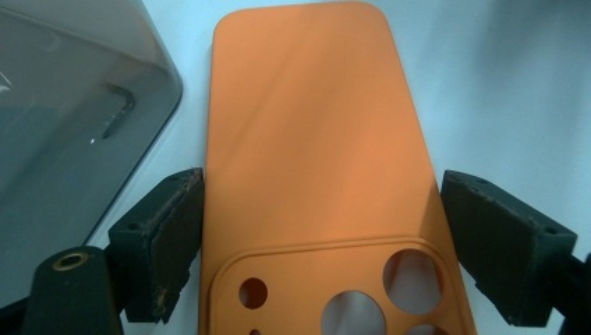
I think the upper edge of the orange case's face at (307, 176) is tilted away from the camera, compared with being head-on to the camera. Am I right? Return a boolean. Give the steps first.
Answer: Normal (right, down, forward): [-0.02, -0.44, -0.90]
Result: True
